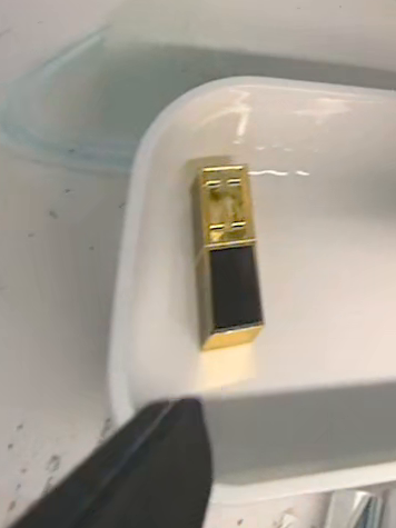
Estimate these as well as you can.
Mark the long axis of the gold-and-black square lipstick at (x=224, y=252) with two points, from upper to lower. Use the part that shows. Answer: (x=217, y=164) and (x=232, y=345)
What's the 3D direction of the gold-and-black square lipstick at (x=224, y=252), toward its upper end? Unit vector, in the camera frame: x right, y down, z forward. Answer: [-0.13, -0.94, 0.30]
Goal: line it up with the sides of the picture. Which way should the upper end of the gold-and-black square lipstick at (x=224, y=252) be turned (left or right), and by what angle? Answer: Turn it right by 5°.
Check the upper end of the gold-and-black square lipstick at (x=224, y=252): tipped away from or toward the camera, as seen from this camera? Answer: Away from the camera.
